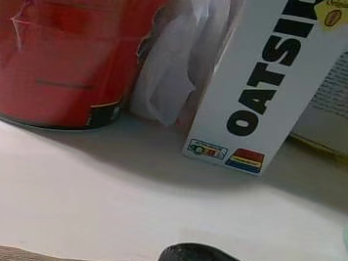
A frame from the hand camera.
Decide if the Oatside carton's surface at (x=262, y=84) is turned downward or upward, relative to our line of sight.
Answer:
downward
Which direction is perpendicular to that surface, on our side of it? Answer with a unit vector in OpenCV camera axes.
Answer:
[-0.14, 0.45, -0.88]
